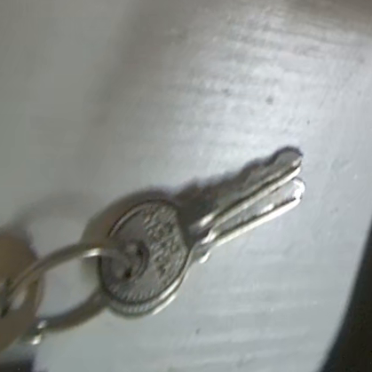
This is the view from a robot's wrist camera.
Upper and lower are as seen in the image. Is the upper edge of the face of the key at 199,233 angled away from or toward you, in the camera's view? toward
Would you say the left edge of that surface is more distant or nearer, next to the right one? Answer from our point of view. nearer
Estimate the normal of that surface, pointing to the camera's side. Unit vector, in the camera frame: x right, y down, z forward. x=0.30, y=0.55, z=-0.78
